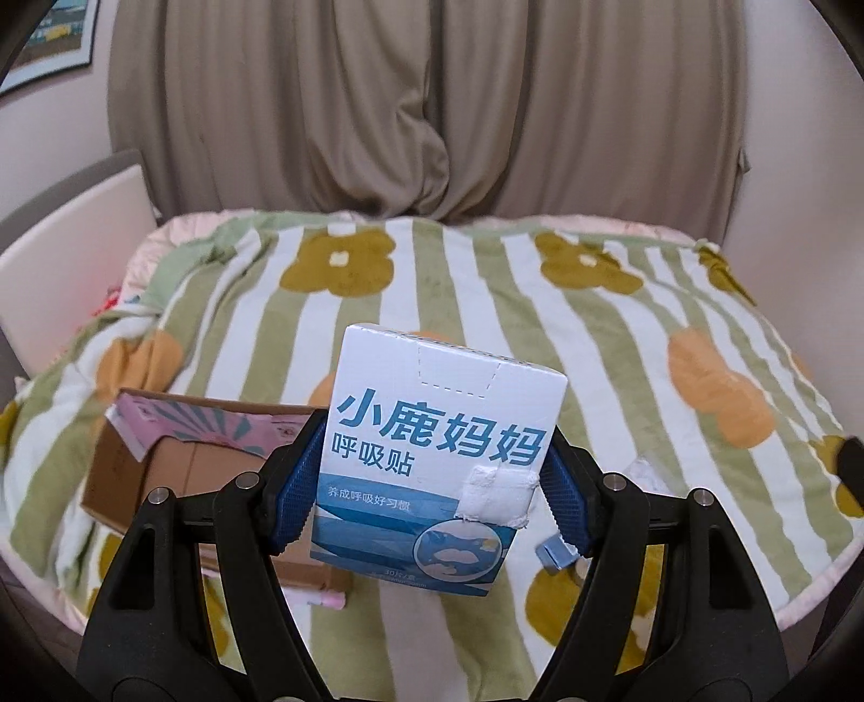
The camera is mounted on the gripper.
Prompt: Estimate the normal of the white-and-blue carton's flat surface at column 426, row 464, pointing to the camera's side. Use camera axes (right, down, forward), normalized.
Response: (-0.05, 0.04, -1.00)

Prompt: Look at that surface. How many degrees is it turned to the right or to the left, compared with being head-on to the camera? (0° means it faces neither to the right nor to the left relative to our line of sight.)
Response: 4 degrees left.

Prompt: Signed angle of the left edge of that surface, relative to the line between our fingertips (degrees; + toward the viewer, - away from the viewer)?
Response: -4

